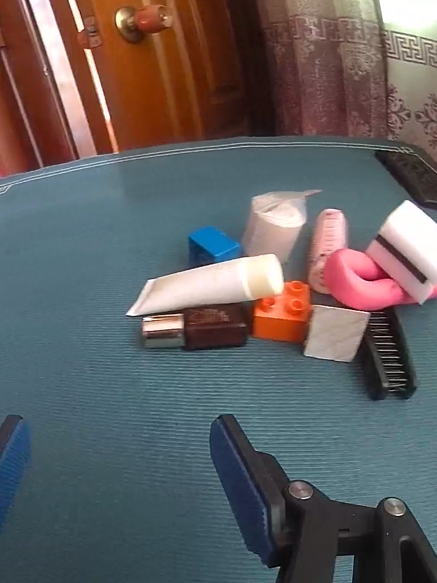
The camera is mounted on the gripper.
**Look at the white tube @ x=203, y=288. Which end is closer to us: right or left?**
Right

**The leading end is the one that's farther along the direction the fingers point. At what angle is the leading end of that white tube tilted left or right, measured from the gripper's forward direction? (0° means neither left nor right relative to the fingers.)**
47 degrees left

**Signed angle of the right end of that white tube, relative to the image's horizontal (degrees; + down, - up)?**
-13

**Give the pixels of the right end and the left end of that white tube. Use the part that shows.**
x=283, y=271 and x=124, y=306

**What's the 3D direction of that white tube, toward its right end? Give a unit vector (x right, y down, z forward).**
x=0.87, y=-0.19, z=-0.46

